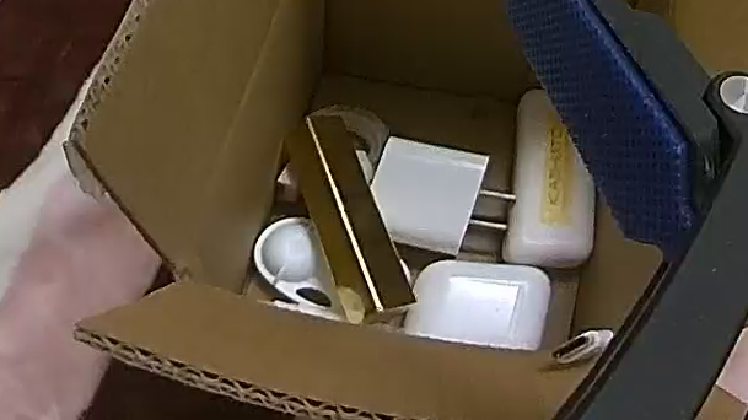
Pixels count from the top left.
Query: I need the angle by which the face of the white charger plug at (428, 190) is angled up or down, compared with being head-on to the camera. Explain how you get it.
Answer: Normal (right, down, forward): (0.05, -0.28, -0.96)
Result: up by 18 deg
